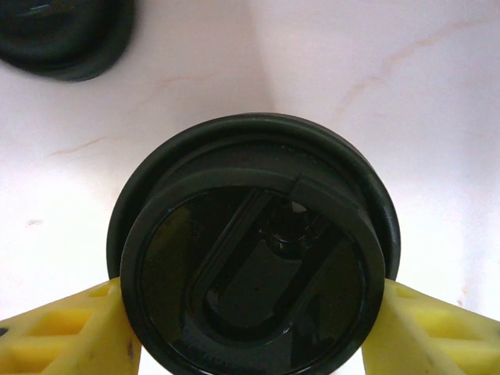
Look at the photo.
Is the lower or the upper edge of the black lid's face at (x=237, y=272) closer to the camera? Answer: the upper edge
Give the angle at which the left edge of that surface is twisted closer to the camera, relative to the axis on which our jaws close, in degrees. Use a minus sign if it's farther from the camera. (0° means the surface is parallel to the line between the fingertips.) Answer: -1
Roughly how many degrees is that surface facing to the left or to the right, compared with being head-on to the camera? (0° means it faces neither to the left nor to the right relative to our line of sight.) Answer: to the left by 4°
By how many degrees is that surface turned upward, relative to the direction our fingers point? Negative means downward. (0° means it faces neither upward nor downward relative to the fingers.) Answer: 12
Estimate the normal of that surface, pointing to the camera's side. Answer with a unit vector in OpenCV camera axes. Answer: x=-0.03, y=0.25, z=-0.97
